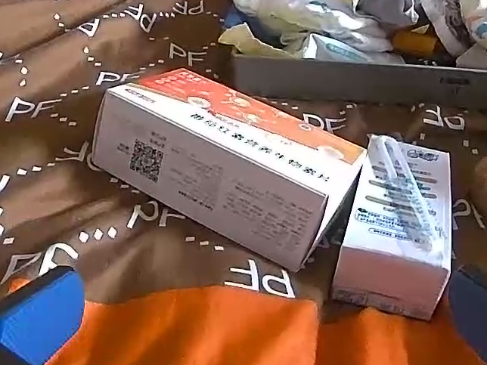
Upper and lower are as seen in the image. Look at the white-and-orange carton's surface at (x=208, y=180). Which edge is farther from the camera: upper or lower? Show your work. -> Normal (right, down, forward): [-0.42, 0.30, -0.86]
Result: Lower
